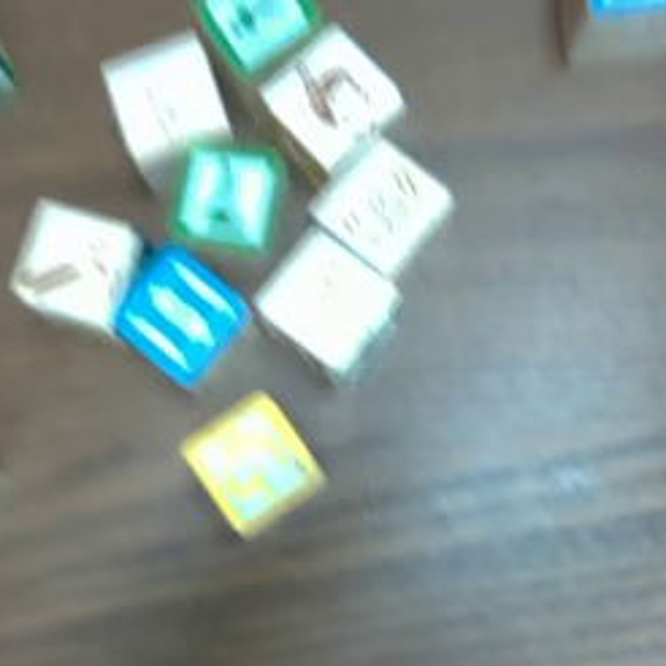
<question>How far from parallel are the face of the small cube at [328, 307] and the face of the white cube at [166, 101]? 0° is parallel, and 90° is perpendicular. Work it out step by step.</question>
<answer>Normal (right, down, forward): (-0.06, -0.21, -0.98)
Other normal: (-0.11, -0.21, -0.97)
Result: 3°</answer>
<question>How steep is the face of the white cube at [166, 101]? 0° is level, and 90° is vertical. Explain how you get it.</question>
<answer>Normal (right, down, forward): (-0.11, -0.21, -0.97)
Up: (-0.05, -0.22, -0.97)
Result: 3°</answer>
